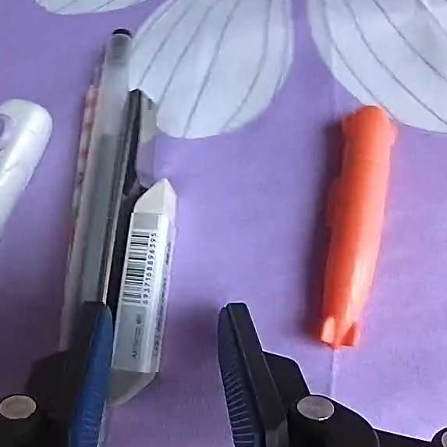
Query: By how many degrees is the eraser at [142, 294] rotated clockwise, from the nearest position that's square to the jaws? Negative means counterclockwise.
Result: 7
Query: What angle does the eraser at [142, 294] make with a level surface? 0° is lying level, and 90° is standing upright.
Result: 3°.
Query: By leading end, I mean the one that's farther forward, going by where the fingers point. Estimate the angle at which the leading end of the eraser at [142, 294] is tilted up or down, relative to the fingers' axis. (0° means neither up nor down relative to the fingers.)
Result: 60° up.
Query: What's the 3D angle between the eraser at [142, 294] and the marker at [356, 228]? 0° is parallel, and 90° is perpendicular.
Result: 8°.
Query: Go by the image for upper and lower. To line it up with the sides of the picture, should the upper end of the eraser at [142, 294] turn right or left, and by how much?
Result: Turn it 7° left.
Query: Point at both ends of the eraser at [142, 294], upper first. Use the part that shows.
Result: [156, 179] and [129, 409]
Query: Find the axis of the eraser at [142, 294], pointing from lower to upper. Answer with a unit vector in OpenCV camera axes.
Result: x=0.08, y=-0.97, z=0.22
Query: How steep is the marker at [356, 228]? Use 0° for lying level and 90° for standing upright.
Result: 0°.
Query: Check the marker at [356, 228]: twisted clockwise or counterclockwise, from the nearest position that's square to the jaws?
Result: Clockwise.
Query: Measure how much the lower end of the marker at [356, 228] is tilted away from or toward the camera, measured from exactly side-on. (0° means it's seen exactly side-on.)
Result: 17° toward the camera.
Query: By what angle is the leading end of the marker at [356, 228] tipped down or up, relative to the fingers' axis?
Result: 60° up.
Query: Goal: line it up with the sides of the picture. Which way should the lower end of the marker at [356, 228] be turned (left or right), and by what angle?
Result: Turn it 8° right.
